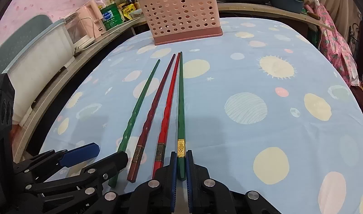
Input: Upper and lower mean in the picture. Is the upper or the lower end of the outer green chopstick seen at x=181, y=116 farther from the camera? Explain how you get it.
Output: Ends: upper x=181, y=51; lower x=181, y=180
Axis, lower to upper (right, down, forward): x=0.00, y=-0.71, z=0.70
Result: Upper.
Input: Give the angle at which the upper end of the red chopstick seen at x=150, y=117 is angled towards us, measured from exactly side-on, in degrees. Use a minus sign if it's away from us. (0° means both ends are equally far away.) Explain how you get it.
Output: Ends: upper x=174, y=53; lower x=130, y=182
Axis, lower to upper (right, down, forward): x=0.15, y=-0.74, z=0.66
Result: -44
